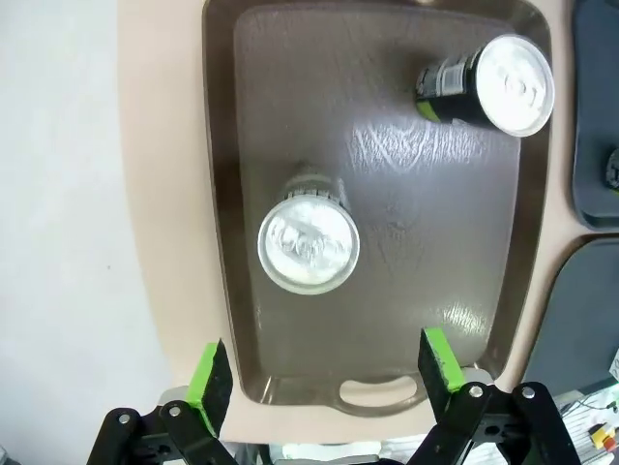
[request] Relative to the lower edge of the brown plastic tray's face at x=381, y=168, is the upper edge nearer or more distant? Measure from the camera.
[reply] nearer
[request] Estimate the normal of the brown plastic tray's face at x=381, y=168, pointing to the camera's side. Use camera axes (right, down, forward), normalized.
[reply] (0.01, 0.33, -0.95)
